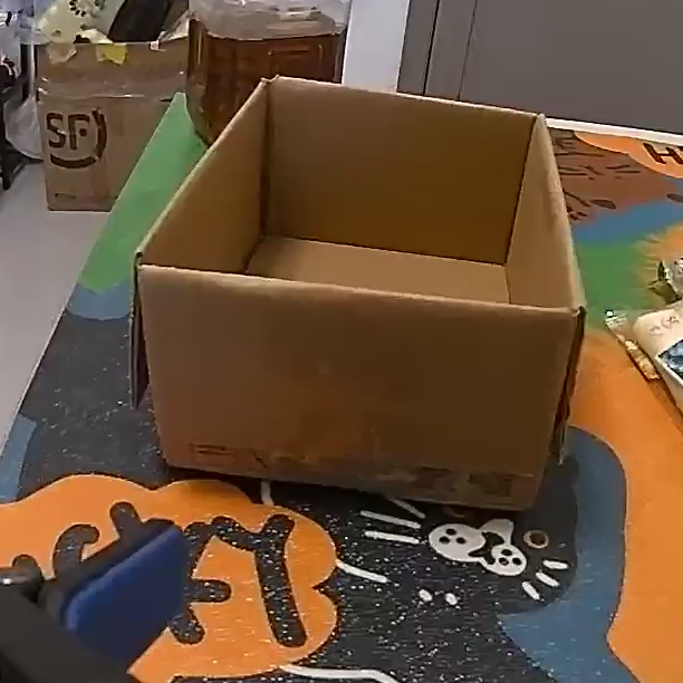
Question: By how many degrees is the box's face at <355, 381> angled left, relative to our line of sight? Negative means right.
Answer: 9

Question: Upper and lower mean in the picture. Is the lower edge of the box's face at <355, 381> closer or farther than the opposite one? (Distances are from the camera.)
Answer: Farther.

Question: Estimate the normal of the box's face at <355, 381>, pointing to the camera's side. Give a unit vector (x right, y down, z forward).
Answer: [-0.13, 0.59, -0.79]

